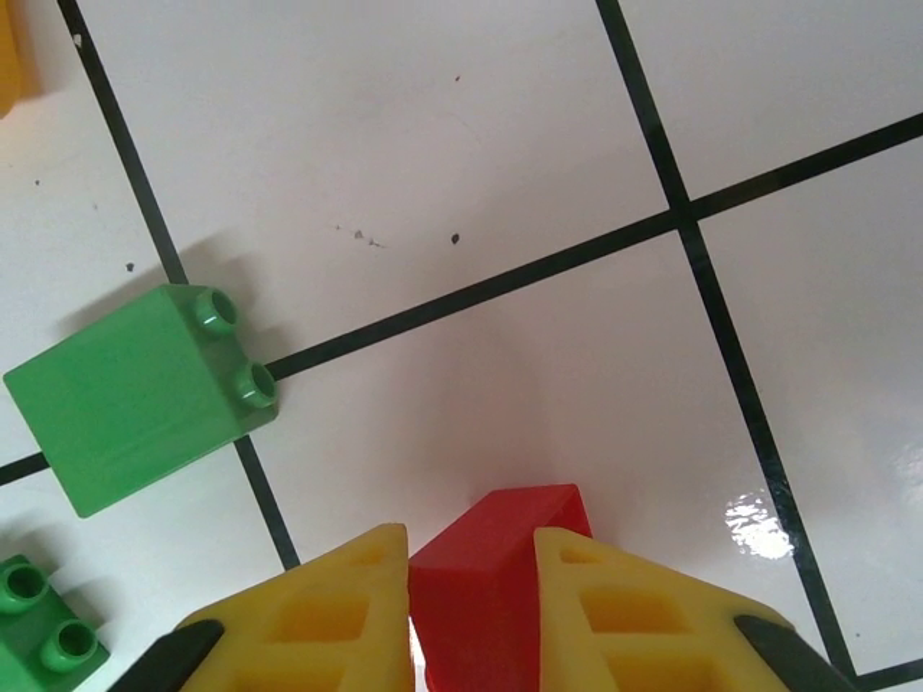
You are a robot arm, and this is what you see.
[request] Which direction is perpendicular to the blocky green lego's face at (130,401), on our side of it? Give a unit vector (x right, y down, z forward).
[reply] (-0.10, 0.07, -0.99)
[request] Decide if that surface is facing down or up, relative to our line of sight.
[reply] Down.
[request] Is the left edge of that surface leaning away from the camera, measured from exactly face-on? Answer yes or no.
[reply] Yes.
